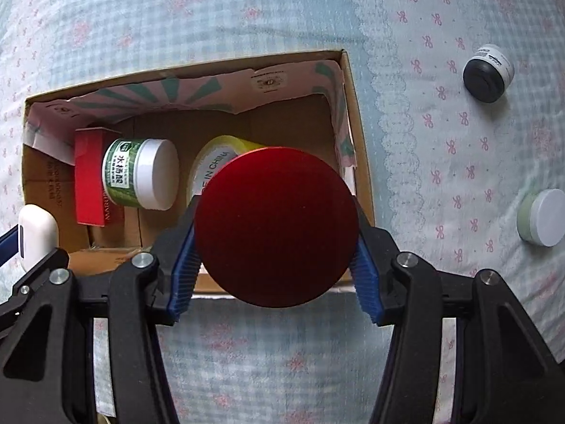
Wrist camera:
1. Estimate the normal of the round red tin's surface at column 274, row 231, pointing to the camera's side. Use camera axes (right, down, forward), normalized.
[0.04, 0.09, -0.99]
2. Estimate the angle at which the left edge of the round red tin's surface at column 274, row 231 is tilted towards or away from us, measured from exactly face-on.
0 deg
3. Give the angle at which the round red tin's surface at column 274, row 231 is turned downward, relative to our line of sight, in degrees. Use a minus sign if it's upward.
9
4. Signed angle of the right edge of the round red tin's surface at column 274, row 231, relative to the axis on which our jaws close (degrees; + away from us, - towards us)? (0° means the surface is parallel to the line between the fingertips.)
0
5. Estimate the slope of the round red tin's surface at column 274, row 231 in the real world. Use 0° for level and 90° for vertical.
6 deg
